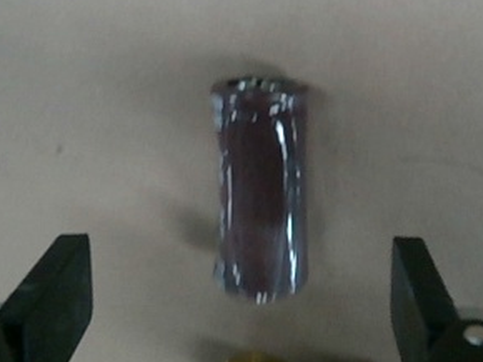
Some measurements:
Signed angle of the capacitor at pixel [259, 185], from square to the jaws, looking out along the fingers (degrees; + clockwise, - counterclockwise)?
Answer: 1
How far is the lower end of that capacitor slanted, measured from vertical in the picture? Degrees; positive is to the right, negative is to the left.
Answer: 0
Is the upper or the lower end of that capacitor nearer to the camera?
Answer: Upper.
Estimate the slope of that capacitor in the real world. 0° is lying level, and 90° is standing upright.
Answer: 2 deg.
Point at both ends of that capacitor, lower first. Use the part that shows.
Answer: [259, 302] and [260, 75]
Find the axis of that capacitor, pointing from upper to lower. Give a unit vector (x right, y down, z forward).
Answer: (0.01, 0.95, 0.32)
